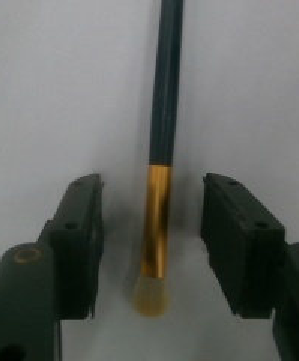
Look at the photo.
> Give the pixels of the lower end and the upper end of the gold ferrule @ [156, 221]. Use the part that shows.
[152, 277] and [159, 166]
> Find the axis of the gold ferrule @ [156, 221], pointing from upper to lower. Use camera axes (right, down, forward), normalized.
[-0.06, 1.00, 0.05]
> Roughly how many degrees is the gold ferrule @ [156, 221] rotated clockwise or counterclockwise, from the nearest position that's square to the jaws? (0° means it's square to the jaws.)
CW by 3 degrees
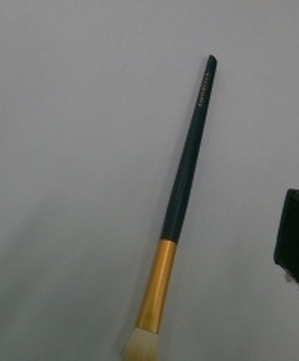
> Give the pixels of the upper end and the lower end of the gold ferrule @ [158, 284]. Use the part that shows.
[169, 240] and [146, 330]
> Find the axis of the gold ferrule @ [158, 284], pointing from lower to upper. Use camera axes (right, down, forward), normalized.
[0.25, -0.88, 0.41]
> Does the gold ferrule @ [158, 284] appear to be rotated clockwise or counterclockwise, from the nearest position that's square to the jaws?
CW
